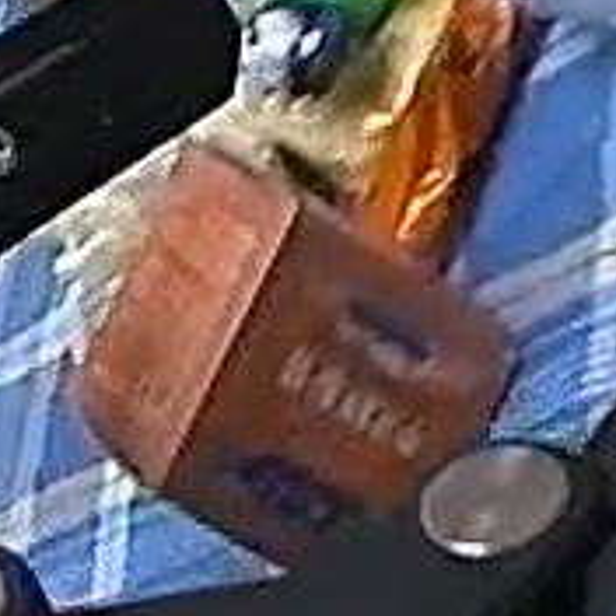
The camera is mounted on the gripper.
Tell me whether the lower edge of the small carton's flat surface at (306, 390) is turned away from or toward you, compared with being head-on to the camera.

Away from me

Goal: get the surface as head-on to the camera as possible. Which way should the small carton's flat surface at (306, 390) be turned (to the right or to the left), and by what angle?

Turn it 24° to the left

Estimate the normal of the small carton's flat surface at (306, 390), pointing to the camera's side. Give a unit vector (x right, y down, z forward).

x=0.40, y=0.23, z=-0.89

